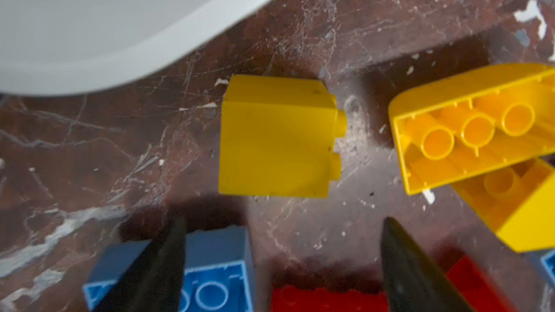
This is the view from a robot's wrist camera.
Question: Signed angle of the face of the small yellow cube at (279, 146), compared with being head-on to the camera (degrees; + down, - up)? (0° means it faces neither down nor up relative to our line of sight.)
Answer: 26

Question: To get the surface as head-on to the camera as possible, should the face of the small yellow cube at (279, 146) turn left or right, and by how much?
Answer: turn it left by 4°

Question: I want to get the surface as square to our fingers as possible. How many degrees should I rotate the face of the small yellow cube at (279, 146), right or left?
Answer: turn it left by 3°

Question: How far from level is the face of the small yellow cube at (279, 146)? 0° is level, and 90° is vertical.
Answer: 2°

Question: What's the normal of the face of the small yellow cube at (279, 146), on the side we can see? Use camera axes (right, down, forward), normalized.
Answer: x=0.06, y=0.45, z=-0.89

